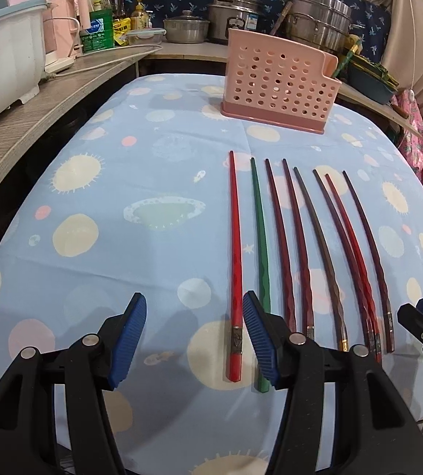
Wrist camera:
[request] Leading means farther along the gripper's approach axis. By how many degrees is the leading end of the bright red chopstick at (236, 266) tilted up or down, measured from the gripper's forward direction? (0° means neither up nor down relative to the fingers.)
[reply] 42° up
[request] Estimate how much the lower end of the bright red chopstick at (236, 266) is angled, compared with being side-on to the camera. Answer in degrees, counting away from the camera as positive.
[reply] -34
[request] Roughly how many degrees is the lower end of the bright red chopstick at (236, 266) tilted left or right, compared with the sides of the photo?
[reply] 1° right
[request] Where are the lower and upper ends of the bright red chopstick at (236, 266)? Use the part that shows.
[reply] (234, 382) and (231, 151)
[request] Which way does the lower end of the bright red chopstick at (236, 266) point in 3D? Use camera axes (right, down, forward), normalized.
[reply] (-0.03, 0.84, -0.55)
